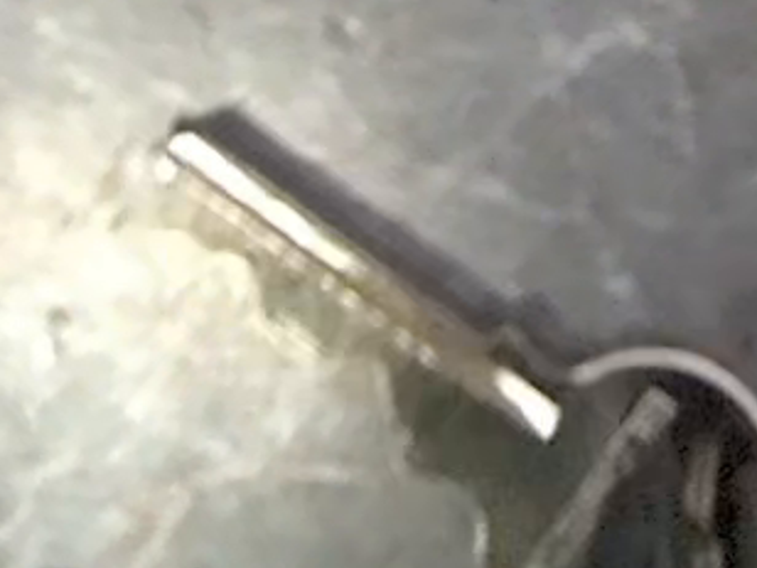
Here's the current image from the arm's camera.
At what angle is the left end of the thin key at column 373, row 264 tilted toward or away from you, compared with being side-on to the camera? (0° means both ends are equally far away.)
5° toward

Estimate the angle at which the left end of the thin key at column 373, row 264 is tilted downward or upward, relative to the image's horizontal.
37° up

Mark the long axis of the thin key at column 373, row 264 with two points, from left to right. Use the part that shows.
column 179, row 119 and column 570, row 411

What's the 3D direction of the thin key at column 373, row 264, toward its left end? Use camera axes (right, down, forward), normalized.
[-0.82, -0.56, -0.09]

